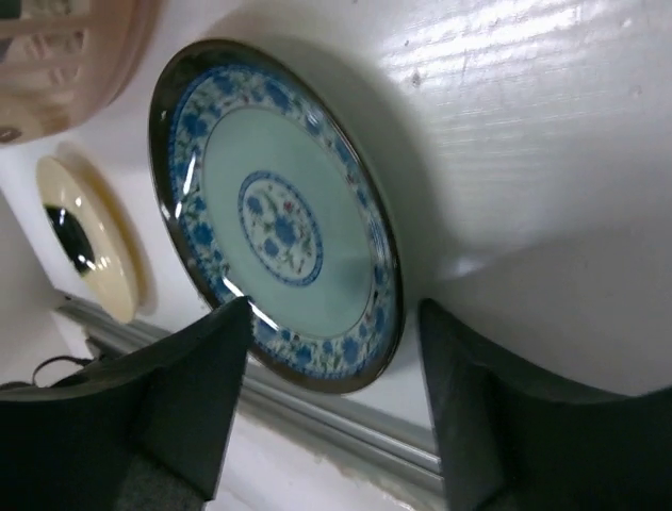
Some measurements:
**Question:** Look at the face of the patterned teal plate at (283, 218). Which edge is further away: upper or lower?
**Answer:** lower

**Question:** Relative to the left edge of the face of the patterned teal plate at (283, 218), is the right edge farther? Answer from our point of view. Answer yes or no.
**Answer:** no

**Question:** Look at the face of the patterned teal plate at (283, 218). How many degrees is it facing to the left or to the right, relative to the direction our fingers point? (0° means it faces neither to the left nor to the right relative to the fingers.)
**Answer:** 39 degrees left

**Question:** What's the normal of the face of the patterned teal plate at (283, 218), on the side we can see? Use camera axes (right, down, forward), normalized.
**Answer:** (-0.64, 0.42, -0.64)

